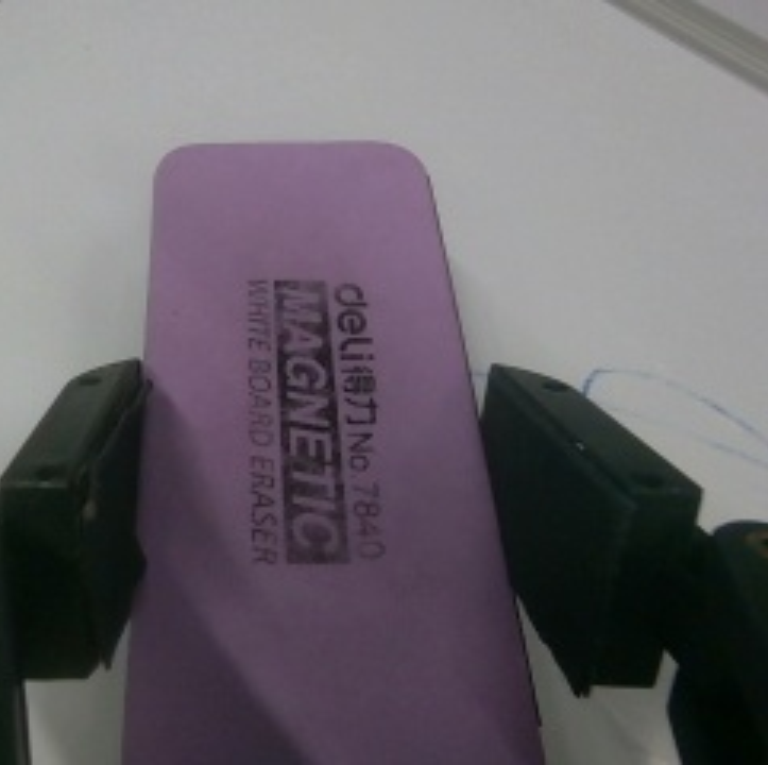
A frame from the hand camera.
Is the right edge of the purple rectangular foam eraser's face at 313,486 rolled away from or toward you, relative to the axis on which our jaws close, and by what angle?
Toward by 1°.
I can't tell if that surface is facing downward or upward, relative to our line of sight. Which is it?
Up.
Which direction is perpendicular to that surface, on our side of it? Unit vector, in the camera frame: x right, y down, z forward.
x=0.16, y=-0.46, z=-0.87
